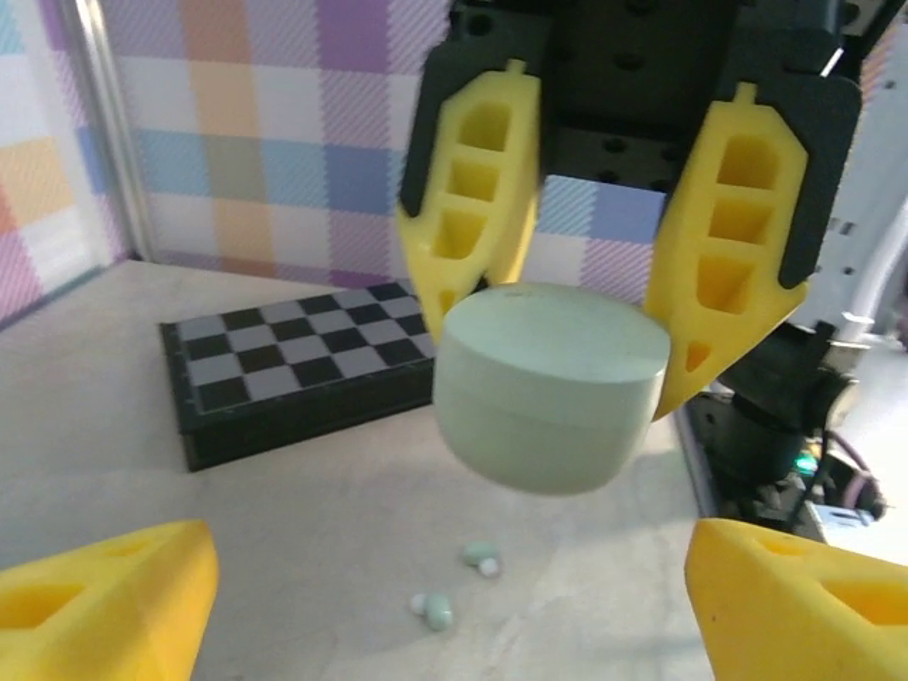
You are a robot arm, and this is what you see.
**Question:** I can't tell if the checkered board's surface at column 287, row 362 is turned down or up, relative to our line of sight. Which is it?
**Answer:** up

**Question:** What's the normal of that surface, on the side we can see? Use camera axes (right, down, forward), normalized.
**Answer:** x=0.06, y=-0.85, z=-0.52

